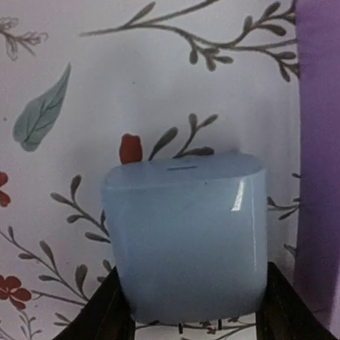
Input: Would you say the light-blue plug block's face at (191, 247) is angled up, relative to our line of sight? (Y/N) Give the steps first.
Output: Normal (right, down, forward): x=-0.03, y=0.25, z=-0.97
Result: N
